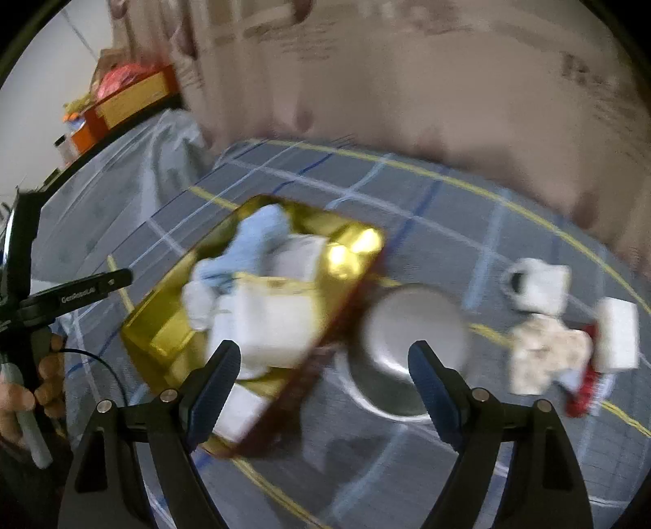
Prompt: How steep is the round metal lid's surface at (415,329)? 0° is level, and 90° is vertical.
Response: 2°

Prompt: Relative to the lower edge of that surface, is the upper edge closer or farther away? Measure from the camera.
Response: Farther away

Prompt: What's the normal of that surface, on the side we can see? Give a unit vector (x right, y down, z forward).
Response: [-0.13, -0.63, -0.76]

